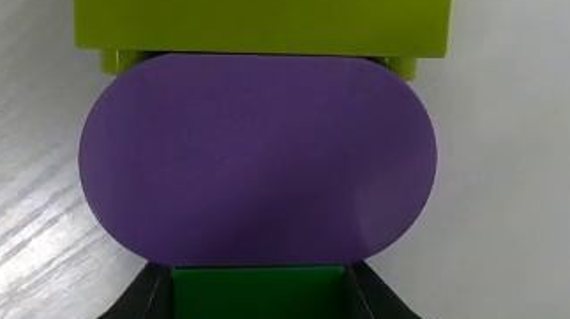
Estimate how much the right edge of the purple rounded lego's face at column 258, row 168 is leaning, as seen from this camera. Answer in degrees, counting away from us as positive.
3
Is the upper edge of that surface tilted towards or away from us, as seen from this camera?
towards us
